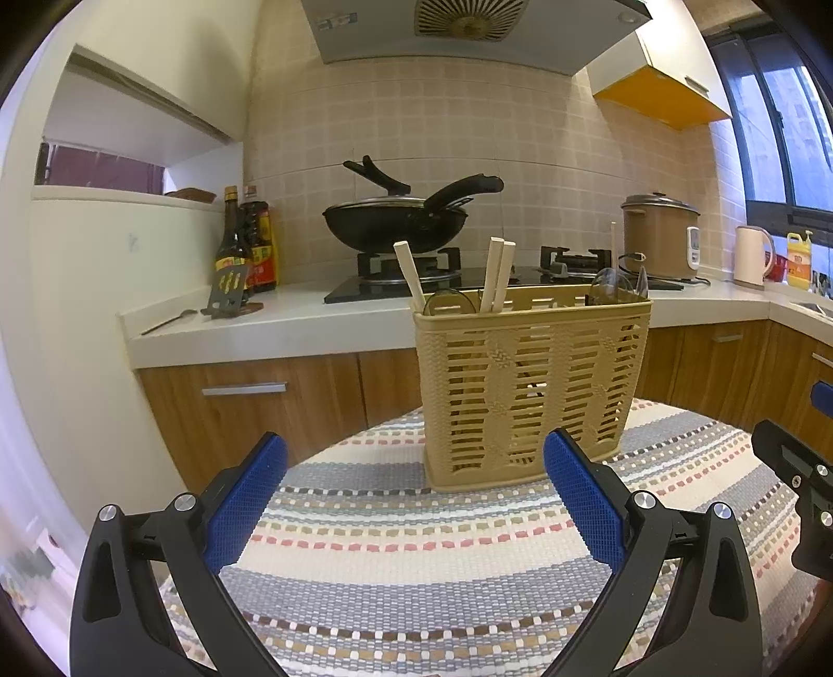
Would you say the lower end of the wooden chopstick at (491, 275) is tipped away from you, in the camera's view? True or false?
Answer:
true
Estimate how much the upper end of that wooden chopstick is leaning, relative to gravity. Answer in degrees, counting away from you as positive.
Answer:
-18
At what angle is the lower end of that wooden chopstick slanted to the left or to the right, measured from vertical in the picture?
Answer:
left by 9 deg
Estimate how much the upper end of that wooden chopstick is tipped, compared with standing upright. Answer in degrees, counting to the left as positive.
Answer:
-9
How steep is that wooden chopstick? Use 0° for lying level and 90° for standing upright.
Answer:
70 deg
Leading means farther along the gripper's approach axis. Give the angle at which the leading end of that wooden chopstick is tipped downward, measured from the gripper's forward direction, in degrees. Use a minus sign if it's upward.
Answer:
65
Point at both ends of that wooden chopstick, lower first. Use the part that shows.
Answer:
(485, 313) and (496, 237)
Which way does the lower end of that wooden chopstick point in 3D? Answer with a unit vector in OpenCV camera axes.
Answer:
[-0.02, 0.78, 0.63]
